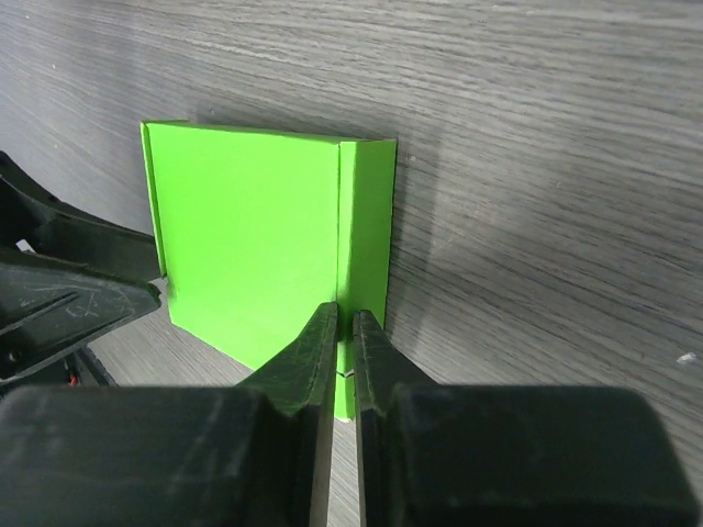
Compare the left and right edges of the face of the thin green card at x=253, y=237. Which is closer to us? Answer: right
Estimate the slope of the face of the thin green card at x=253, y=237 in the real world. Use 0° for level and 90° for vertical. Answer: 2°
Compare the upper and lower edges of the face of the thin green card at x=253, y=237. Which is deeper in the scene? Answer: lower
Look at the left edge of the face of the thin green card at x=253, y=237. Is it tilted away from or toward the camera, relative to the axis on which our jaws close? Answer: away
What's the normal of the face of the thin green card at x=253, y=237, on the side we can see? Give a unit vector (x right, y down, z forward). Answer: (-0.65, 0.28, -0.71)
